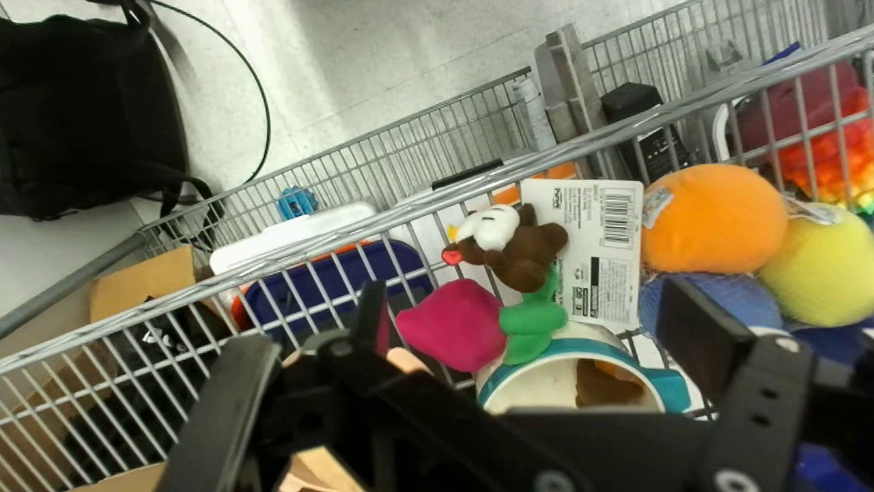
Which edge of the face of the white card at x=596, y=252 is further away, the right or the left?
Left

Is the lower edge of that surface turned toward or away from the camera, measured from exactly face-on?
Away

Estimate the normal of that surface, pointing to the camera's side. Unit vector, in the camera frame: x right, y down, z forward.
[-0.52, 0.34, -0.78]

